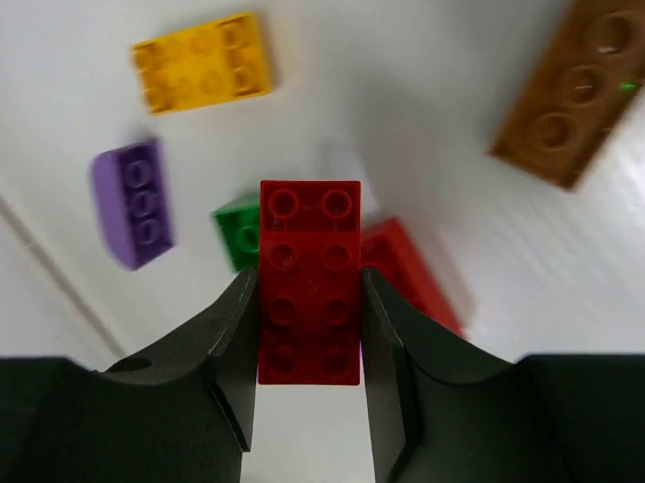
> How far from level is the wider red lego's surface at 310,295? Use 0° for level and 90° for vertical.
33 degrees
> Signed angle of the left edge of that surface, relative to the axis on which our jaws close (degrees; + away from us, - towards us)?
0
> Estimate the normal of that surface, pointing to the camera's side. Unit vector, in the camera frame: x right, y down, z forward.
[0.02, 0.05, -1.00]
